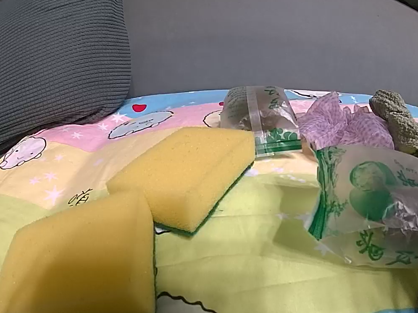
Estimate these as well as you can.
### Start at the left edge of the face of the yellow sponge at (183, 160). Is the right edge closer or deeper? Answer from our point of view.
closer

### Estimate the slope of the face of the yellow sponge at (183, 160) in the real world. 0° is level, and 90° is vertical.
2°

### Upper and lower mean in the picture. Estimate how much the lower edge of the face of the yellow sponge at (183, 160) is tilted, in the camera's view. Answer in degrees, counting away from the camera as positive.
-61

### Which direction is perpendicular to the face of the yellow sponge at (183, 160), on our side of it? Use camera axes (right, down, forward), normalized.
[-0.09, -0.88, -0.48]

